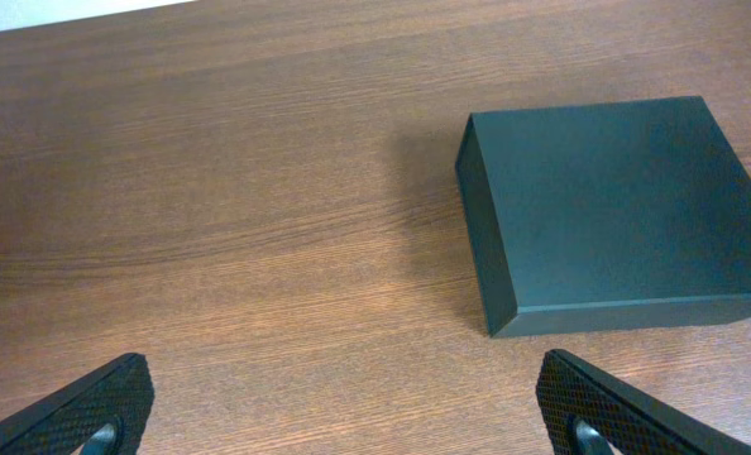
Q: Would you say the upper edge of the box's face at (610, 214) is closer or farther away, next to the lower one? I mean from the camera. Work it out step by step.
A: Normal (right, down, forward): [0.01, -0.45, -0.89]
Result: farther away
